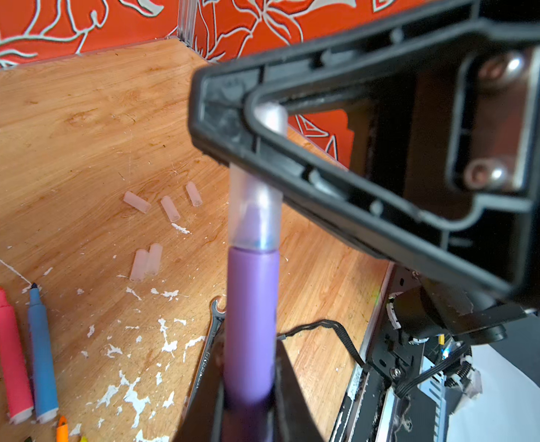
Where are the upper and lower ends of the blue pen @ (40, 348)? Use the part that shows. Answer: (33, 283) and (48, 421)
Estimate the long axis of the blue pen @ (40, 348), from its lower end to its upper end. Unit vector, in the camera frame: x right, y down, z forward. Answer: [-0.49, -0.80, 0.34]
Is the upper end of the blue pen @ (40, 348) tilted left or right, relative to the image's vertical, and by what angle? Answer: 6 degrees left
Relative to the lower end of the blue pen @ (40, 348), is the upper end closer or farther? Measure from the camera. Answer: farther
